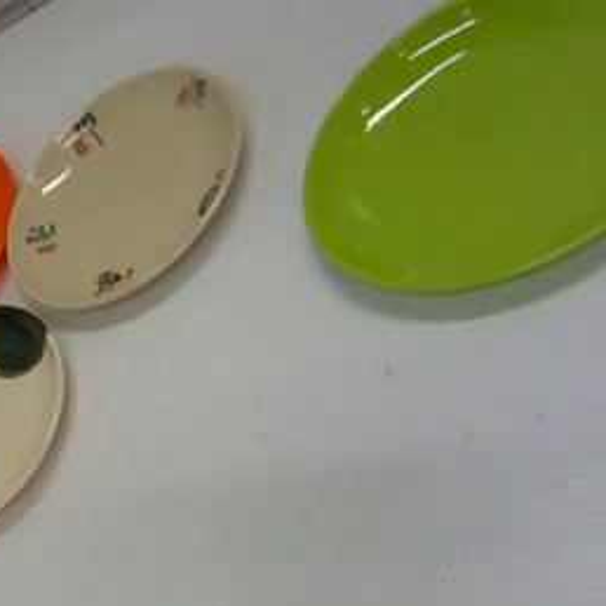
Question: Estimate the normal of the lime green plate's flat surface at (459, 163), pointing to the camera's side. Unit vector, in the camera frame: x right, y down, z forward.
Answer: [-0.37, -0.48, -0.79]

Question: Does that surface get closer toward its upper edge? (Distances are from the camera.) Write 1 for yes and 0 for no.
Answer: 0

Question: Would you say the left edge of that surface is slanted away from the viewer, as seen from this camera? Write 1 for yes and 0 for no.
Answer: 1

